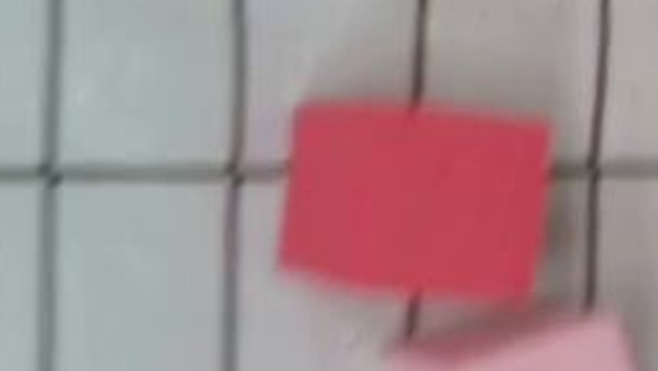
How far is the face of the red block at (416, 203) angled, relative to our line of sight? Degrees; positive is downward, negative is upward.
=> 3
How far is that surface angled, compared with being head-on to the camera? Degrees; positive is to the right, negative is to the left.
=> 27
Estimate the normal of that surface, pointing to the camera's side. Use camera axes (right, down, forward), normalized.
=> (0.41, 0.04, -0.91)
